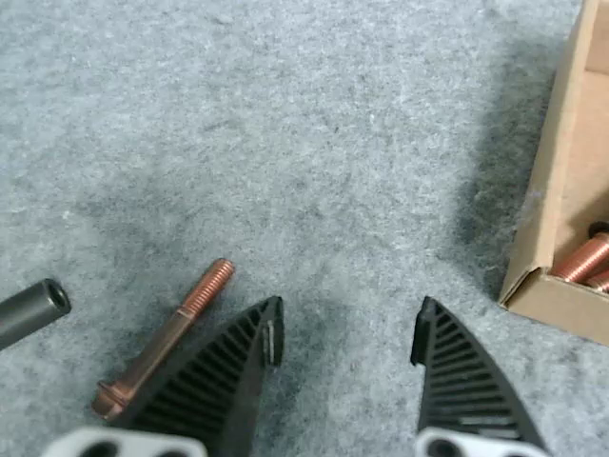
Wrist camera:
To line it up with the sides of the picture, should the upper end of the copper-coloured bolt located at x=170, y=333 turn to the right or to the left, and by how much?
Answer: Turn it 39° to the left
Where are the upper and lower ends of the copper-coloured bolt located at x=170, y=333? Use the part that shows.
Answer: x=229, y=261 and x=102, y=416
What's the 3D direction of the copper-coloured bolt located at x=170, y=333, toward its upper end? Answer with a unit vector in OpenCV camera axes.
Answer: x=0.55, y=-0.73, z=0.40
